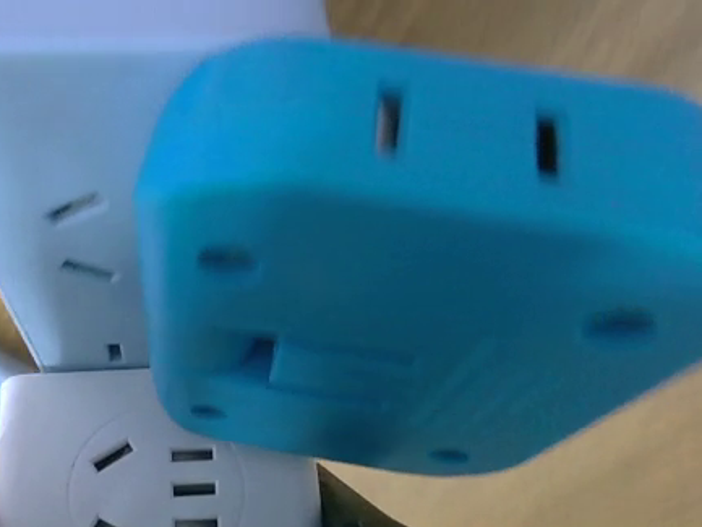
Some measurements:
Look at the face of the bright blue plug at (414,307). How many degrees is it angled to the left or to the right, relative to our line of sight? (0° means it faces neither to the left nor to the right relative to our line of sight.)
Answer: 1 degree left
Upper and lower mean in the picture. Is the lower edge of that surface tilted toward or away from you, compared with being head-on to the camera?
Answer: away
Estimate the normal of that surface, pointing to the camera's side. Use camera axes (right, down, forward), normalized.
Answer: x=-0.05, y=0.78, z=-0.62
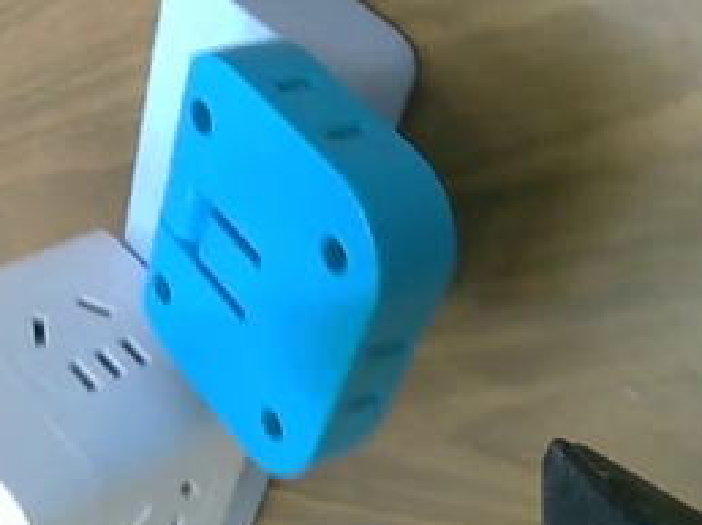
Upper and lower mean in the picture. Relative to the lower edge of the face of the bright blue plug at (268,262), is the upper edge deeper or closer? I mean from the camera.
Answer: closer
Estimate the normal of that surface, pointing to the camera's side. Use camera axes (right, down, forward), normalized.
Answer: x=-0.74, y=0.26, z=-0.62
